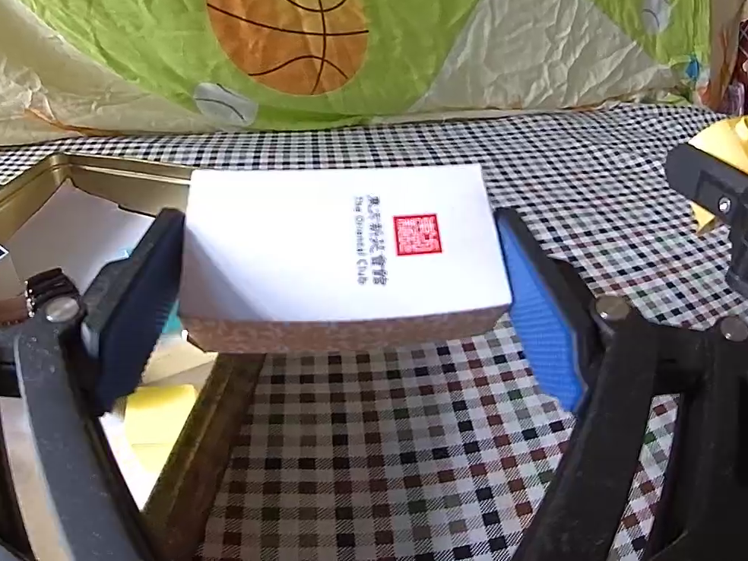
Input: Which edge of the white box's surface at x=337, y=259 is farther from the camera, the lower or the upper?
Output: Upper
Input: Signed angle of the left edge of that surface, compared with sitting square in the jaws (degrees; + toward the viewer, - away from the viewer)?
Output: -2
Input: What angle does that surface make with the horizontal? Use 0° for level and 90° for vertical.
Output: 31 degrees
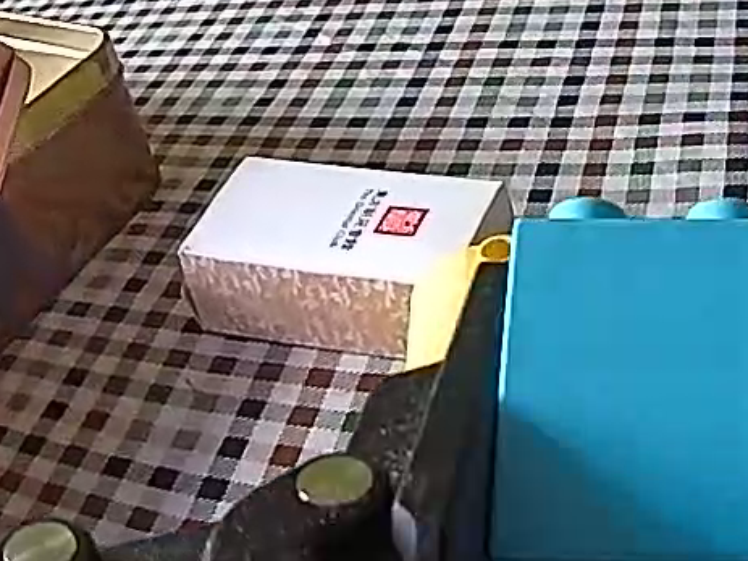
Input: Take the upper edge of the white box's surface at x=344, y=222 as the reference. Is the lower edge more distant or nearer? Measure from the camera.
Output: Nearer
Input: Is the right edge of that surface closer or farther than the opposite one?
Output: Closer
